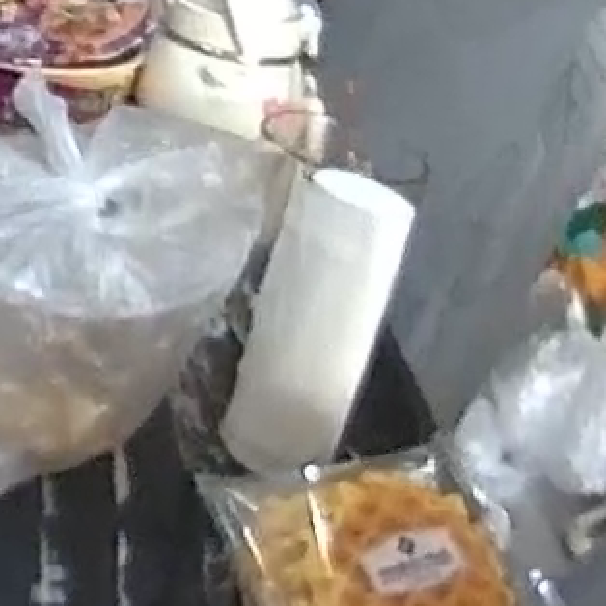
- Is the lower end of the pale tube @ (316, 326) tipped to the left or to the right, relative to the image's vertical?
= To the left
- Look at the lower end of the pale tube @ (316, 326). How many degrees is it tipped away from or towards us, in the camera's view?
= Away from us by 25°
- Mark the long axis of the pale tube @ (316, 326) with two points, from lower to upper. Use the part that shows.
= (267, 476) and (358, 174)
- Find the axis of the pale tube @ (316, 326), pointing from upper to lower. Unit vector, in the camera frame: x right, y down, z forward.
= x=-0.27, y=0.87, z=0.41
